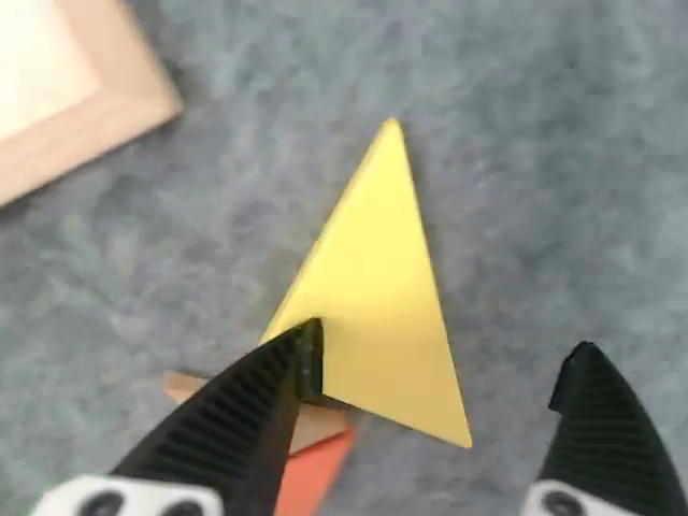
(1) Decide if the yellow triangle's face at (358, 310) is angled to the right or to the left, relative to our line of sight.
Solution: right
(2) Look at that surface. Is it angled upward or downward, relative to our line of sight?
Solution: down
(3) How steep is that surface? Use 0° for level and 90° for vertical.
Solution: 5 degrees
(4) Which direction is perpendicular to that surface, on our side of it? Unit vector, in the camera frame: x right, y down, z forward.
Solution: (0.16, 0.28, -0.95)
